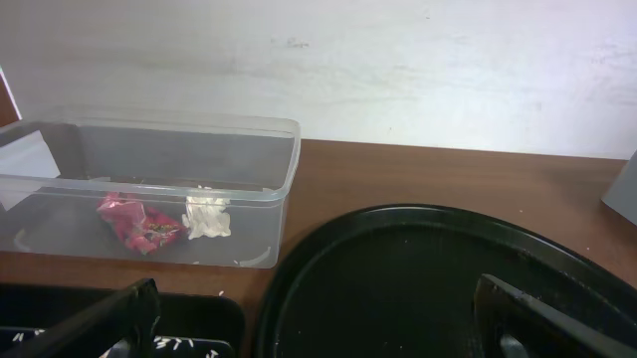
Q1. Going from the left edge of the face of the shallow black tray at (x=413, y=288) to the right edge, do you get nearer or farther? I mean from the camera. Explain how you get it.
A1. Normal (right, down, forward): [0.07, -0.86, -0.51]
Result: Farther.

